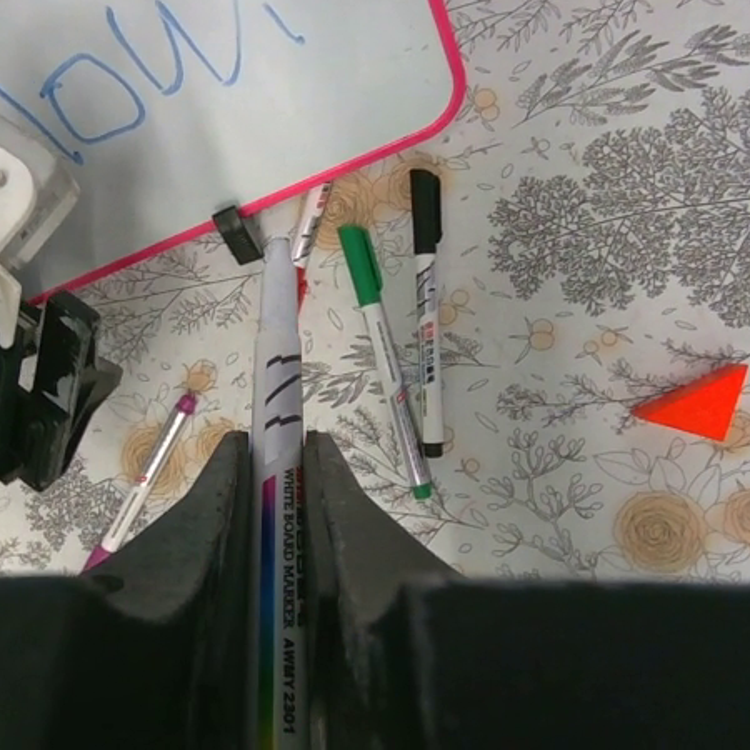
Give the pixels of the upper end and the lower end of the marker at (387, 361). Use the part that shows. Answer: (351, 224) and (422, 499)
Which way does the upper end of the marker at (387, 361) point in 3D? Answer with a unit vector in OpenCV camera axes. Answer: (-0.25, -0.97, 0.00)
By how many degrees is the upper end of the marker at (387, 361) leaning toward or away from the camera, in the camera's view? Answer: Away from the camera by 1°
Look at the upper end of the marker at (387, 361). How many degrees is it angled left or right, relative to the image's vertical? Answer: Left by 14°
